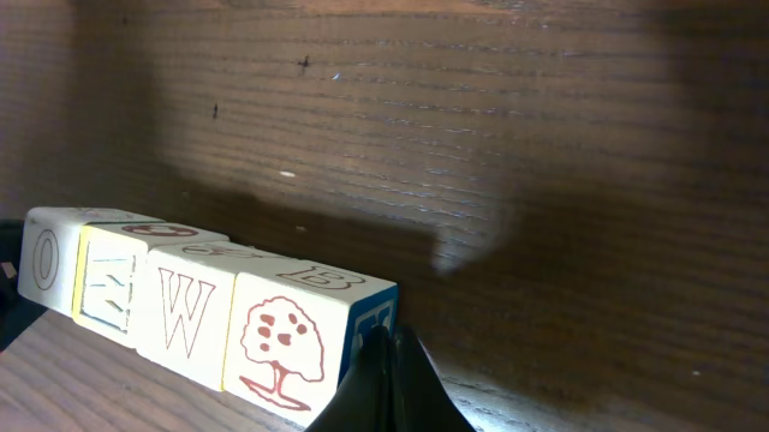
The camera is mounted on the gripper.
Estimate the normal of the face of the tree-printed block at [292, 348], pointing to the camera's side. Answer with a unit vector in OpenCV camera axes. x=-0.33, y=-0.02, z=-0.94
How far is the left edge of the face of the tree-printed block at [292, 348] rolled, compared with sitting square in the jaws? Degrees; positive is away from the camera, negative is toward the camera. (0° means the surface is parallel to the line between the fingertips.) 19
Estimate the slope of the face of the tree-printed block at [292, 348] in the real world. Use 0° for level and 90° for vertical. 2 degrees
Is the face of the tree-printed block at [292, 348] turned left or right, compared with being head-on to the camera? Left
